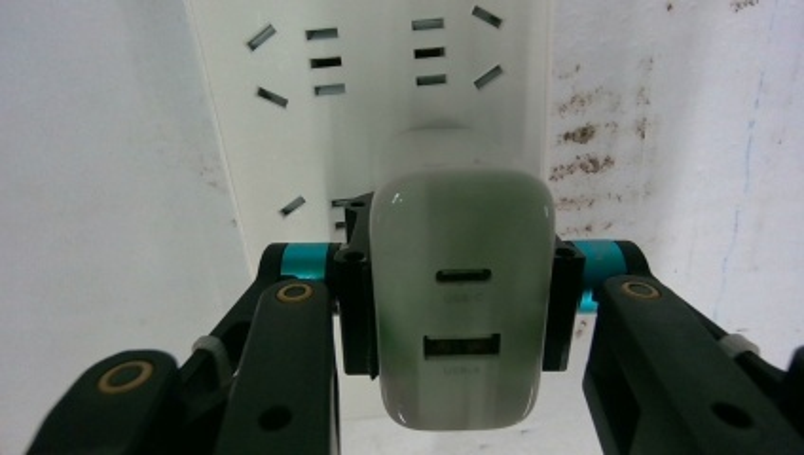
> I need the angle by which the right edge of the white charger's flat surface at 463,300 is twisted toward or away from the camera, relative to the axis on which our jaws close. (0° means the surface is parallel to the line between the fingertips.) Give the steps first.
Normal (right, down, forward): x=0.01, y=0.30, z=-0.95
Line between the fingertips: x=1.00, y=0.01, z=0.01
Result: 0 degrees
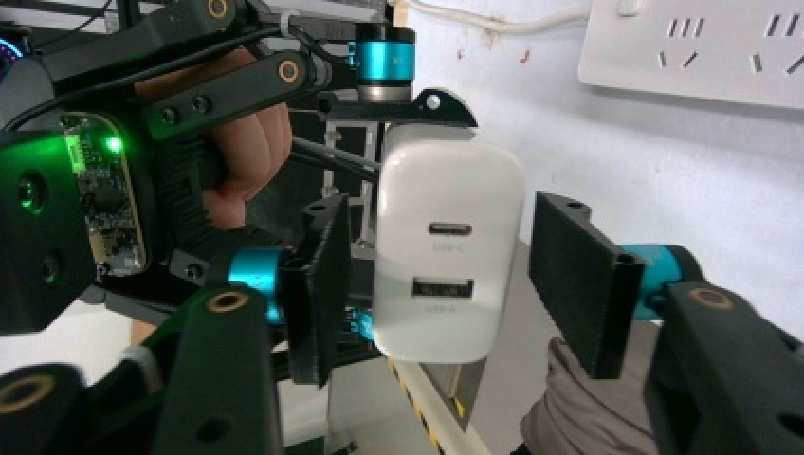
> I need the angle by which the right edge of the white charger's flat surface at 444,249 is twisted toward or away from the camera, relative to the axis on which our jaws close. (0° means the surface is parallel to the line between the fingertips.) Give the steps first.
Normal (right, down, forward): x=-0.03, y=0.46, z=-0.89
Line between the fingertips: x=1.00, y=0.01, z=0.01
Result: 2 degrees toward
